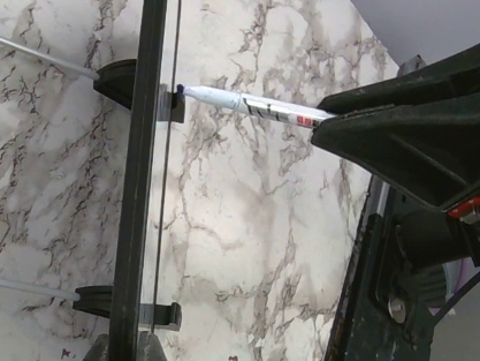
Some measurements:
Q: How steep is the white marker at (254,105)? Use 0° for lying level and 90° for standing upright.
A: 29 degrees.
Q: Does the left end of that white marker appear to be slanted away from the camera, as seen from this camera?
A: No.
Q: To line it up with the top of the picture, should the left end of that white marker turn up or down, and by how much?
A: Turn it 13 degrees down.
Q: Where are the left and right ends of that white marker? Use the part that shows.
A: (178,88) and (332,123)
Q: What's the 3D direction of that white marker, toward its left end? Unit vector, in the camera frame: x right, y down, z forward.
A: [-0.96, -0.22, -0.15]
